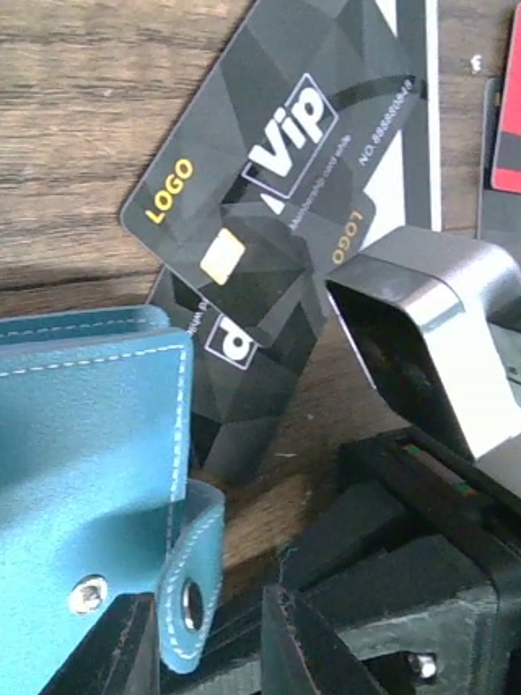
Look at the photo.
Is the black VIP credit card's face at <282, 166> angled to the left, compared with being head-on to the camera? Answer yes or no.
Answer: no
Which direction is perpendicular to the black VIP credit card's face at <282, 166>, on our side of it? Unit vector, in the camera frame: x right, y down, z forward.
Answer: x=0.66, y=0.20, z=-0.73
